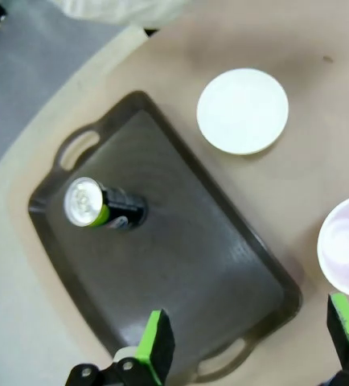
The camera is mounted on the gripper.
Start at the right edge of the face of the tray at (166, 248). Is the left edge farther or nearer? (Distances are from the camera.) farther
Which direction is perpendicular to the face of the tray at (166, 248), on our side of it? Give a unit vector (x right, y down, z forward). (-0.34, -0.13, -0.93)
